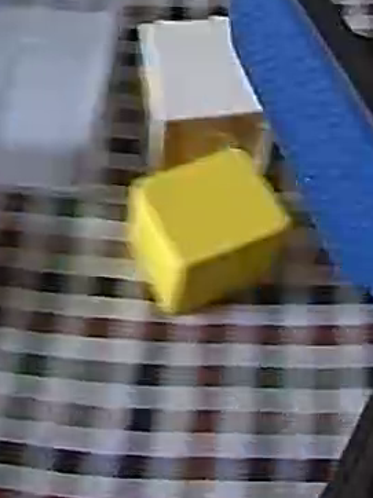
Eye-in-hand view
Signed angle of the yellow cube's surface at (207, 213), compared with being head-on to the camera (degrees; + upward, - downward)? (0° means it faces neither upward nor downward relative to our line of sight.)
34
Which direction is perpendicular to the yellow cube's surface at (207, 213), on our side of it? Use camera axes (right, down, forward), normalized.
x=0.10, y=-0.53, z=-0.85
